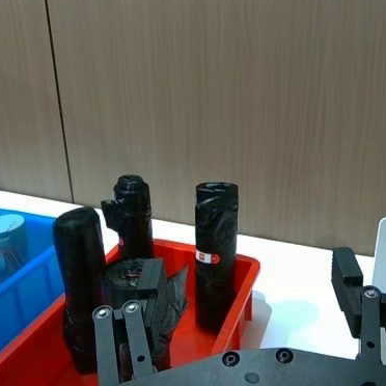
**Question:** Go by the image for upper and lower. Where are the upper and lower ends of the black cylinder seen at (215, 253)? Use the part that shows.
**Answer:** (217, 182) and (213, 330)

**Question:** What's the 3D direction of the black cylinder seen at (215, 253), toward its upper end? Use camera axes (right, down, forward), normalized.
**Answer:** (0.01, -0.95, -0.31)

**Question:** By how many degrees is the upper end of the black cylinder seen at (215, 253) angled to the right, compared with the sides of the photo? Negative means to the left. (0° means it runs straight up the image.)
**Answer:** 2

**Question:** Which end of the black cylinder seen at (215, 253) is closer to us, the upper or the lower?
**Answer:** Upper

